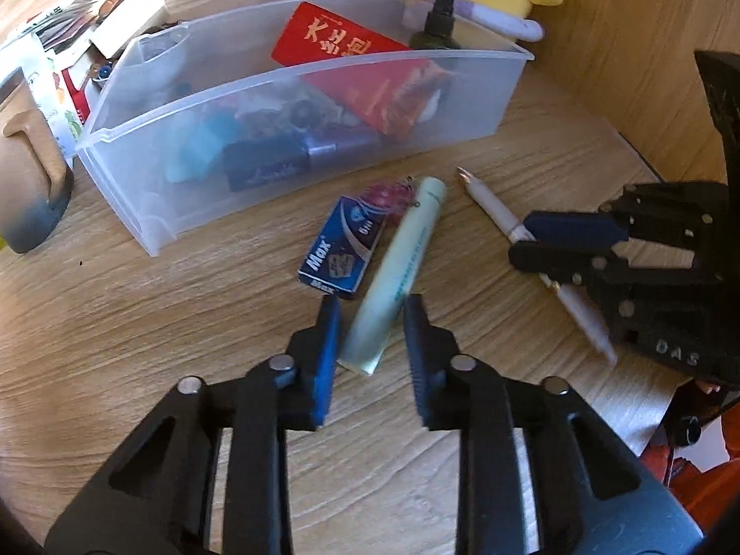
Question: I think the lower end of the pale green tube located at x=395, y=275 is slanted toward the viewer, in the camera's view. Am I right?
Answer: yep

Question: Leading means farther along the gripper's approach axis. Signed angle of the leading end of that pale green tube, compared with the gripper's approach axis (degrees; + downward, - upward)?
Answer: -38

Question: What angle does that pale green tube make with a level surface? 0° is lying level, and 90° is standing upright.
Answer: 2°

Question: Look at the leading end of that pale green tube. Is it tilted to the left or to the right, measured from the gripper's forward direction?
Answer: to the right

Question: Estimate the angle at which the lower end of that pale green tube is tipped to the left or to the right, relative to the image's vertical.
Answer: to the left by 25°

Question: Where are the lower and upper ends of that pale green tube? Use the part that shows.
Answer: x=350, y=369 and x=438, y=179

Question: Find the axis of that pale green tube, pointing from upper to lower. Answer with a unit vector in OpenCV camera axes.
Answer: [-0.41, 0.81, -0.42]

